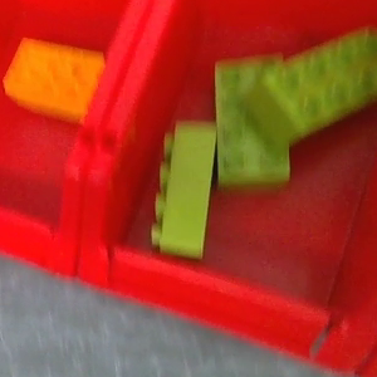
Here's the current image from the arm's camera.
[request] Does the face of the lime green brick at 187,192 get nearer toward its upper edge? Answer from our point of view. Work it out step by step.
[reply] Normal (right, down, forward): x=0.02, y=-0.33, z=-0.94
Result: No
